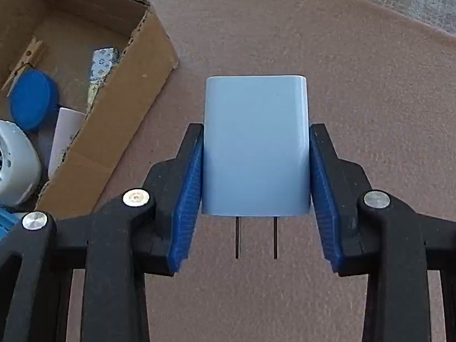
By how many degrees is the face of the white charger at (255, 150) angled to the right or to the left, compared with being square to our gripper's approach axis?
to the left by 6 deg

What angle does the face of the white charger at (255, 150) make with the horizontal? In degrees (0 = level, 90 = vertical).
9 deg

